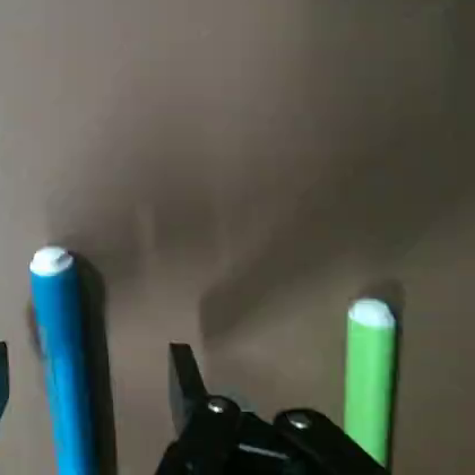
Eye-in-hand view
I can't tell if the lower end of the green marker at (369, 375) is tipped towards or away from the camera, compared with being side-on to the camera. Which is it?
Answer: away
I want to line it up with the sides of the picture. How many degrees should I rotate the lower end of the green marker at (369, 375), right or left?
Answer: turn it right by 2 degrees
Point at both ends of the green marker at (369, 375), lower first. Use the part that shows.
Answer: (366, 460) and (372, 299)
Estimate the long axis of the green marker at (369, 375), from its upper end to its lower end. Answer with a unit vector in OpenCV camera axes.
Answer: [0.04, 0.93, 0.38]
